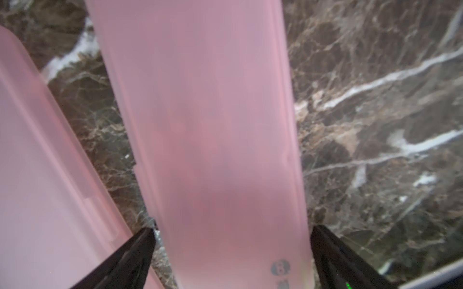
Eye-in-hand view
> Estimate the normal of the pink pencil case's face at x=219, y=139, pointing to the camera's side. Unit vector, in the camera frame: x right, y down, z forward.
[0.03, 0.19, -0.98]
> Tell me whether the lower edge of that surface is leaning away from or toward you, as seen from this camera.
away
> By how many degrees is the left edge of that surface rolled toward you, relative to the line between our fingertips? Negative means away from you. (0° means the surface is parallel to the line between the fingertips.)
1
